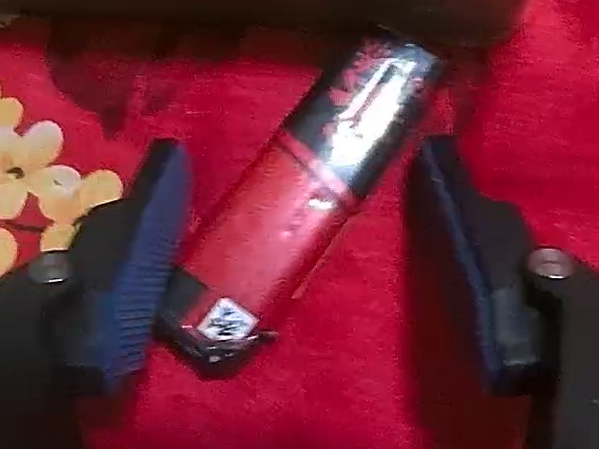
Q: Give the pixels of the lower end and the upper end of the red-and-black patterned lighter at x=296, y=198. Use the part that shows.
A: x=184, y=355 and x=402, y=34
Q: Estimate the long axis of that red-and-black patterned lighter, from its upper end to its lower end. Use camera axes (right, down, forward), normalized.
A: [-0.54, 0.83, -0.13]
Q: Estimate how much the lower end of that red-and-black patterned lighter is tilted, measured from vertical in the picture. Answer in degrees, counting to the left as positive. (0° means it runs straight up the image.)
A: 34
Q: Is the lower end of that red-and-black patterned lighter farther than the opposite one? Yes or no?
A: No
